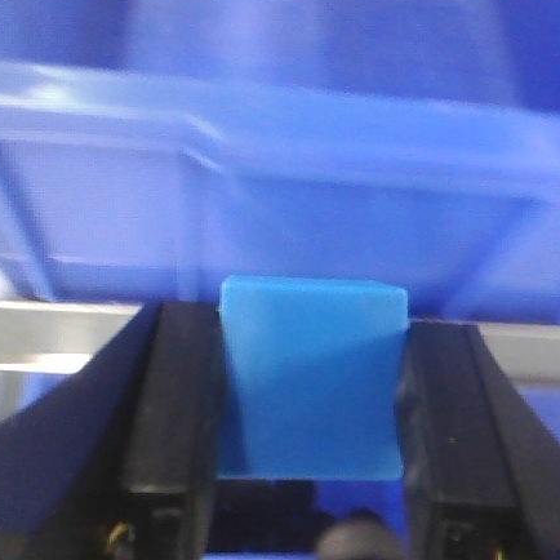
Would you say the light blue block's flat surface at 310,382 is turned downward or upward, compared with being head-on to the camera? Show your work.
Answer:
Normal (right, down, forward): (0.05, 0.23, -0.97)
Result: downward
